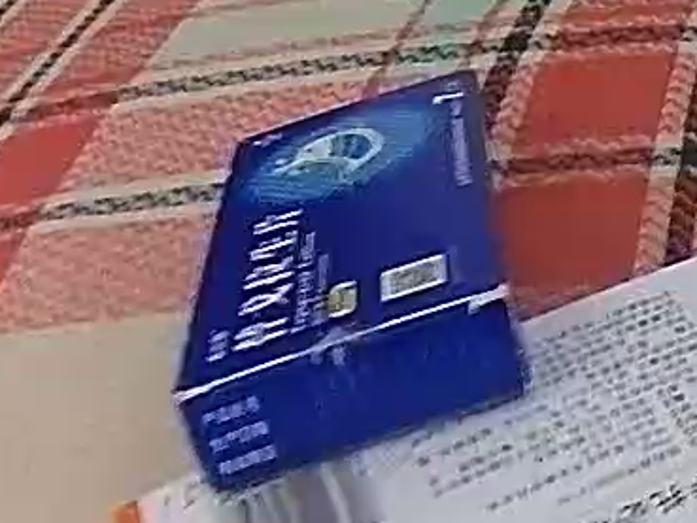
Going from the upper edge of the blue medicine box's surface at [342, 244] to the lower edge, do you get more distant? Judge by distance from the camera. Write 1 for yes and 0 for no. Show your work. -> Normal (right, down, forward): (-0.28, -0.87, -0.40)
Result: 0
